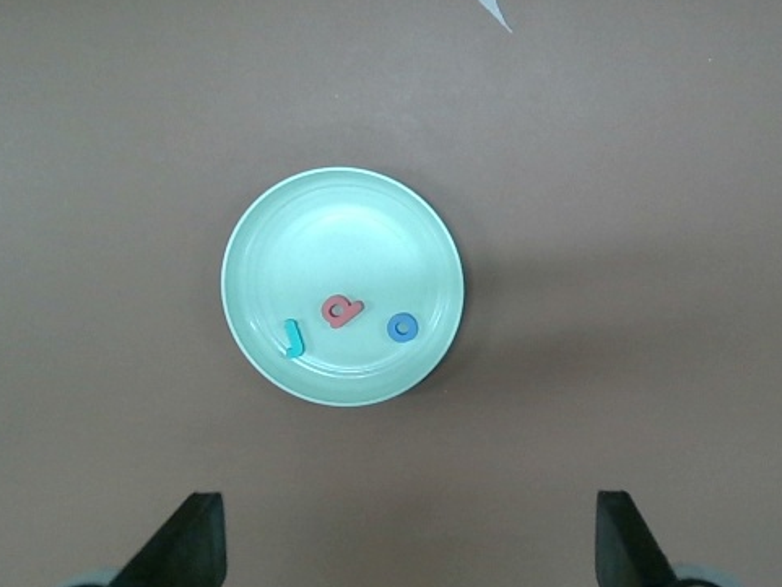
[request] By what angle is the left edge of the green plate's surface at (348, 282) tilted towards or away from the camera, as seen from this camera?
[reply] Away from the camera by 10 degrees.
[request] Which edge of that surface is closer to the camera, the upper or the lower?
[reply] The upper edge.
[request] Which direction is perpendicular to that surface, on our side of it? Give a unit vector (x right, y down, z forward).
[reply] x=-0.11, y=0.17, z=-0.98
